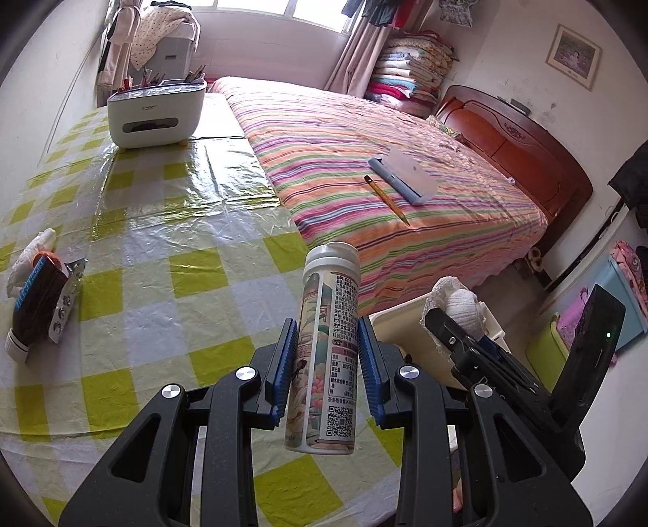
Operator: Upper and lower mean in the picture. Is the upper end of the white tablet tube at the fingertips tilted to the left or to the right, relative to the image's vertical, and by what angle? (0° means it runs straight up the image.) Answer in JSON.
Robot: {"direction": "right", "degrees": 4}
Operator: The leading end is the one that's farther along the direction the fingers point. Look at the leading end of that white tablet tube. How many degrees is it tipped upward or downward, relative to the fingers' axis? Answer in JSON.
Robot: {"direction": "up", "degrees": 38}
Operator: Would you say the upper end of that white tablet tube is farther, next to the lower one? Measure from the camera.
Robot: Yes.
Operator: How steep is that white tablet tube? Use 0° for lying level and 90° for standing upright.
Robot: 7 deg.
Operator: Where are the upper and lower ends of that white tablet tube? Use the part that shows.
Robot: x=333, y=241 and x=320, y=454
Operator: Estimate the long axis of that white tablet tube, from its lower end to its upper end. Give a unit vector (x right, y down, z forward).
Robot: x=0.06, y=-0.80, z=0.60
